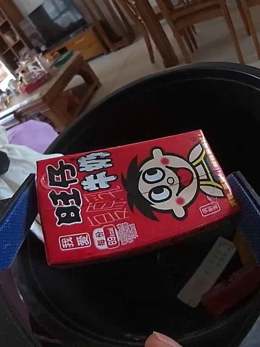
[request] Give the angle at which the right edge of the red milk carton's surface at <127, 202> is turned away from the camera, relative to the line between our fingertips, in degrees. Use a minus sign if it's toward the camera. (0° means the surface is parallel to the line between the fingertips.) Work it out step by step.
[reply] Normal (right, down, forward): x=0.02, y=-0.43, z=-0.90
Line between the fingertips: x=1.00, y=0.00, z=0.00
Result: 1
